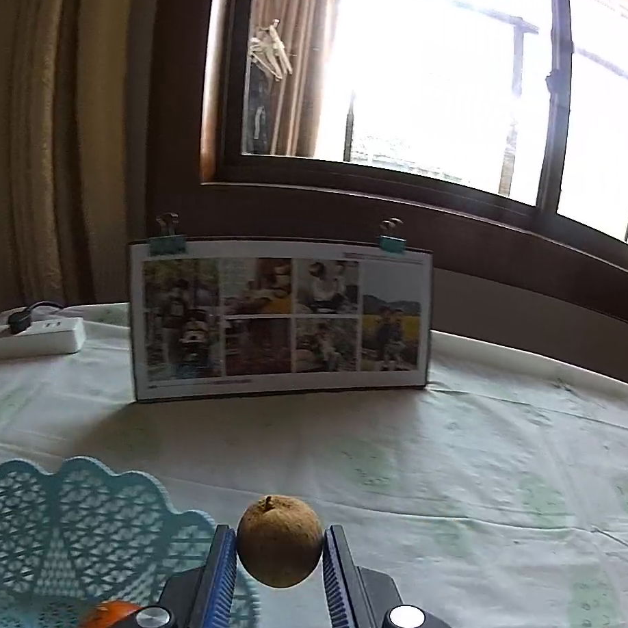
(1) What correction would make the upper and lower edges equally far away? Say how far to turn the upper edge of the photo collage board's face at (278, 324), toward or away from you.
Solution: Turn it 4° away from me
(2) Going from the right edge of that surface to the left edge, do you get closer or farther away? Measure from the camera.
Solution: Closer
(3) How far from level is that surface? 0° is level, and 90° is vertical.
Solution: 72°
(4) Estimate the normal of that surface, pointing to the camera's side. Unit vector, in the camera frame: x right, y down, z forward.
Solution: [0.30, 0.04, -0.95]
